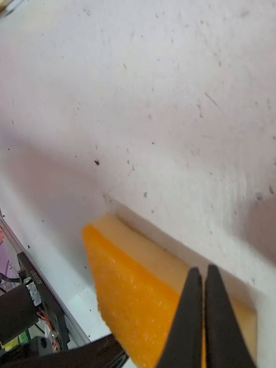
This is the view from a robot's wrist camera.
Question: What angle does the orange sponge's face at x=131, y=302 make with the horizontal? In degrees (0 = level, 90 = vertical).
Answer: 2 degrees.

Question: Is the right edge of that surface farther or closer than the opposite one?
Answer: Closer.

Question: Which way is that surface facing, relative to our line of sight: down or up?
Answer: Down.

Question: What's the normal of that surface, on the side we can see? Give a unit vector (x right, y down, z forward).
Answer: [-0.81, 0.34, -0.48]

